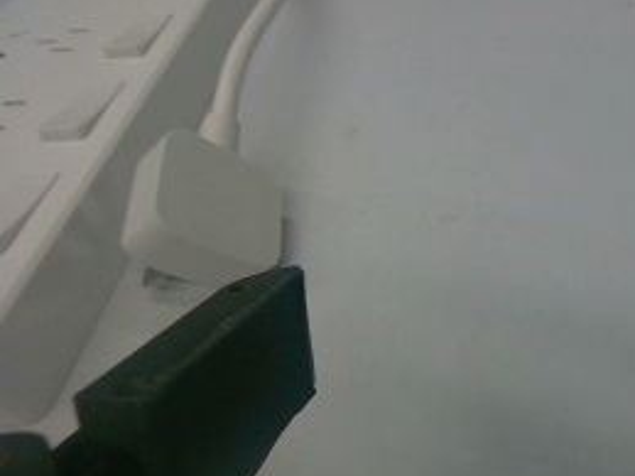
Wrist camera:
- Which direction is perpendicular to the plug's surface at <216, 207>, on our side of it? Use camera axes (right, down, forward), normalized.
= [0.64, -0.44, -0.63]
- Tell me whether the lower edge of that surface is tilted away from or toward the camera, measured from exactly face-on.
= toward
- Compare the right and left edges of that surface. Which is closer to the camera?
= left
